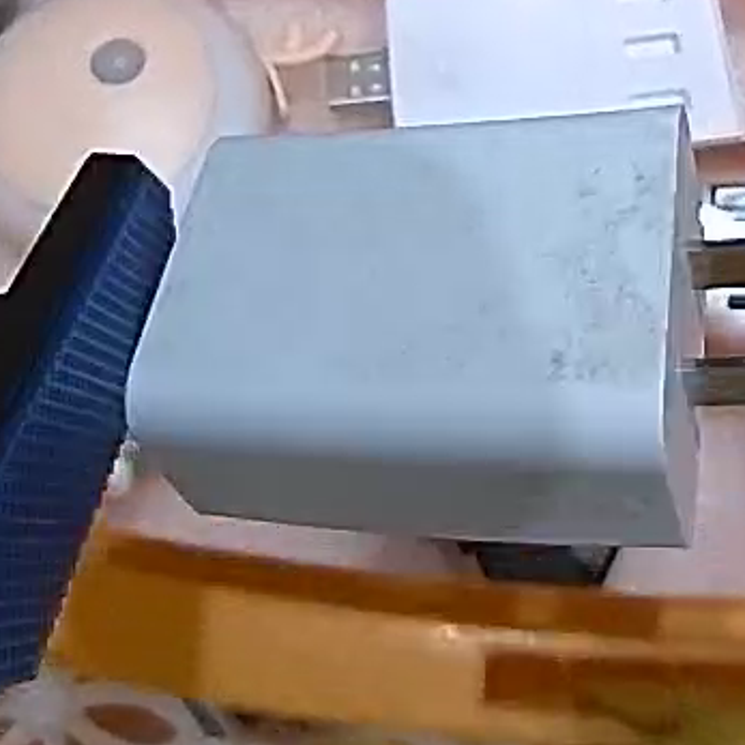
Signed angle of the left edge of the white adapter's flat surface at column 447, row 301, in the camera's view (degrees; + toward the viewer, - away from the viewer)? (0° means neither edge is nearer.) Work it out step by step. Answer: Normal (right, down, forward): x=-0.24, y=-0.24, z=-0.94
Result: -11
